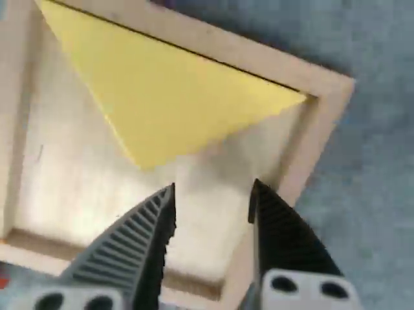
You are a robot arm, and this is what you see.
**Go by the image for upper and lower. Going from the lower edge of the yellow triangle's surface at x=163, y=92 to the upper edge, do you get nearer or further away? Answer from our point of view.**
nearer

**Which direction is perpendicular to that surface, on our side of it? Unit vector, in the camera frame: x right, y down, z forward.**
[-0.02, 0.35, -0.93]

